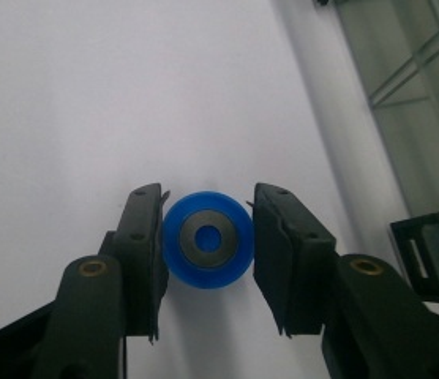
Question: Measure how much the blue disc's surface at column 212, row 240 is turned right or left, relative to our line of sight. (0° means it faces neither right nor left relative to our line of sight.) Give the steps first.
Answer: Normal (right, down, forward): [0.10, -0.08, -0.99]
Result: right by 4°

